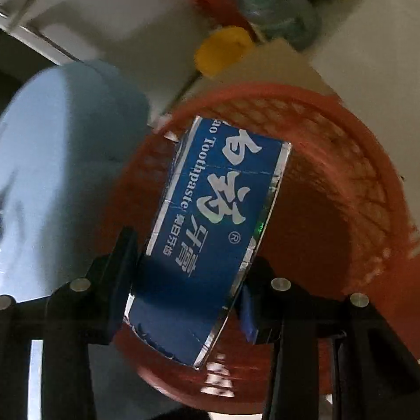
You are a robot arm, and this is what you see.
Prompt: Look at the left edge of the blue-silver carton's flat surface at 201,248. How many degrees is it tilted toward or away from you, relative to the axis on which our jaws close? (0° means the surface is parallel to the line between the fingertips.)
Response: 20° away.

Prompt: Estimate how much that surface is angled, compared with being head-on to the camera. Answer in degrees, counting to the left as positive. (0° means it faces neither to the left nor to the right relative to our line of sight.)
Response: 14

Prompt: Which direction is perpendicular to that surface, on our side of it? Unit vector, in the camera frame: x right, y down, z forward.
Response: [-0.21, -0.01, -0.98]

